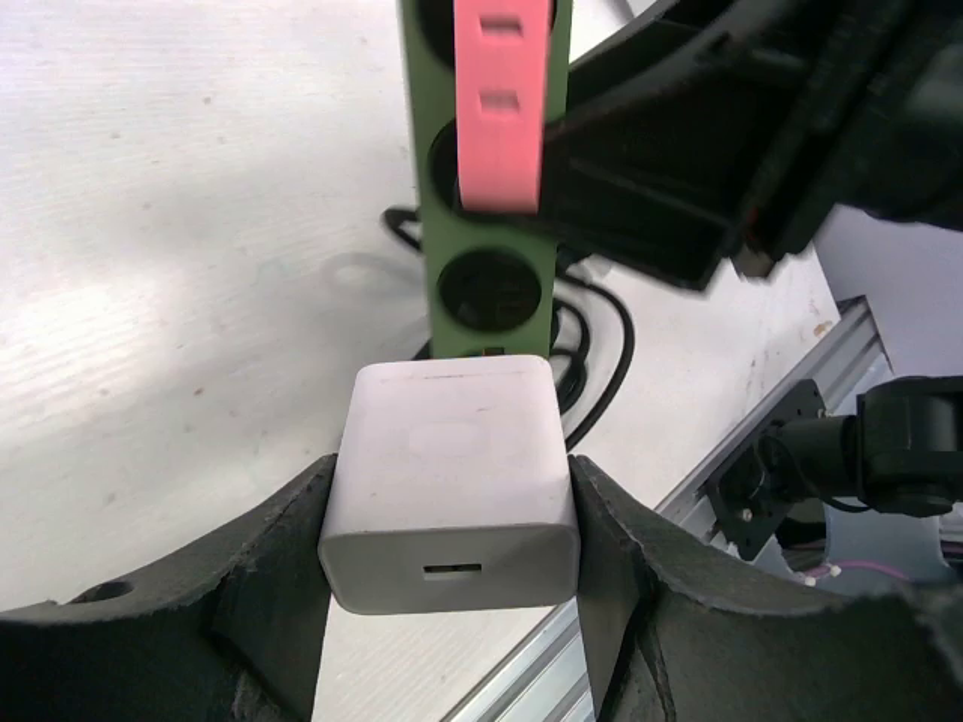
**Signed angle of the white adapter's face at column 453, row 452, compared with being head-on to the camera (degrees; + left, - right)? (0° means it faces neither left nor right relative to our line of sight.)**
6

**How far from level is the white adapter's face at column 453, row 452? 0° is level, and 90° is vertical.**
51 deg

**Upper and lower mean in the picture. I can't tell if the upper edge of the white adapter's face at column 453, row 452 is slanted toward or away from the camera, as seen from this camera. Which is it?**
away from the camera

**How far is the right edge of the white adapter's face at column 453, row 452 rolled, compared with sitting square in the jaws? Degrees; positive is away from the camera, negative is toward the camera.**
-3

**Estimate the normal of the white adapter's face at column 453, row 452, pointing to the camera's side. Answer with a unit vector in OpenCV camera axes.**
[-0.04, -0.77, -0.64]

